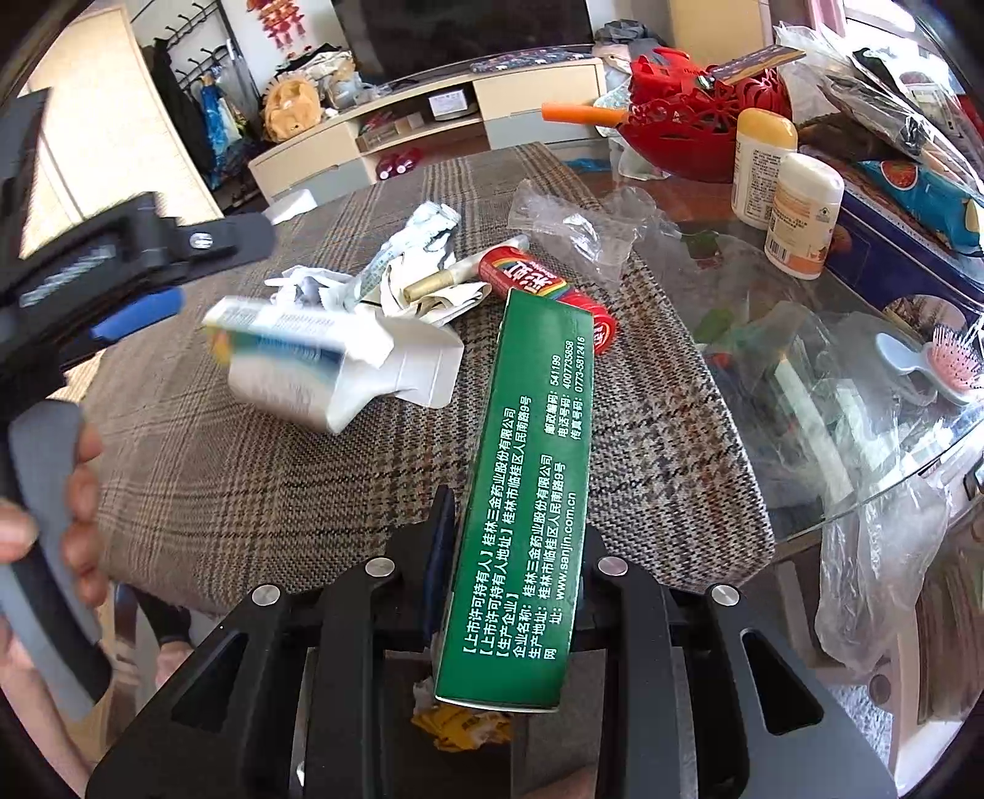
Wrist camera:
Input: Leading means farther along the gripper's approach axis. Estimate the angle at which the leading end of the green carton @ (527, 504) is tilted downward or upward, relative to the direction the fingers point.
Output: 42 degrees up
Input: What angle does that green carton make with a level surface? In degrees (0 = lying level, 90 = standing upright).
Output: 0 degrees
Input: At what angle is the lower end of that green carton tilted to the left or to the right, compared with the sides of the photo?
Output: 8 degrees left
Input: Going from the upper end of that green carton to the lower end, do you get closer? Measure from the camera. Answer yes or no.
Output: Yes
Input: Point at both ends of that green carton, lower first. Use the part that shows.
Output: (491, 710) and (552, 294)
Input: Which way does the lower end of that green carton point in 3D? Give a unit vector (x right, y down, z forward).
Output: x=-0.17, y=0.82, z=-0.55
